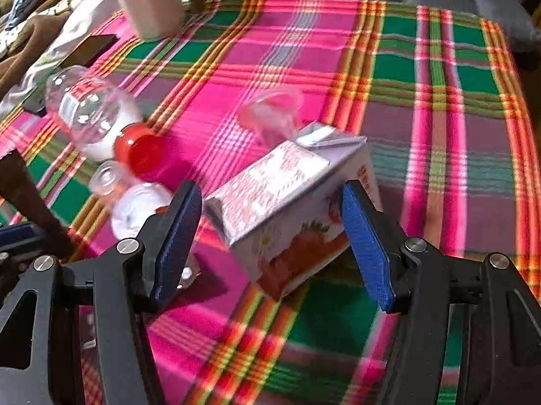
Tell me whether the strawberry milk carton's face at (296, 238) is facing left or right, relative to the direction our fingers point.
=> right
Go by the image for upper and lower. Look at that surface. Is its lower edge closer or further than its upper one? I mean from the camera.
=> further
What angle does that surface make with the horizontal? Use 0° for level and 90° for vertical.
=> 68°
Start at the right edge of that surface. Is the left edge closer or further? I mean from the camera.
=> closer
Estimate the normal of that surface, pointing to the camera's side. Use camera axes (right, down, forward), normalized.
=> [0.45, 0.46, -0.77]
